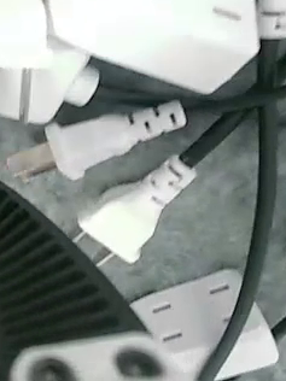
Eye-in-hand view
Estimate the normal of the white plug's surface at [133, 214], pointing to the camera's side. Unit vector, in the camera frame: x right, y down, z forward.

(0.13, 0.51, -0.85)

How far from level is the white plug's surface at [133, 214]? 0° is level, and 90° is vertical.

11°

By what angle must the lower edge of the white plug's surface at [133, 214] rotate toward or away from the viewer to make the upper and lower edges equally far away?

Turn it toward the viewer by 33°

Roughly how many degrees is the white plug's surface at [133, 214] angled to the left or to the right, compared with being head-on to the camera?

Right by 8°

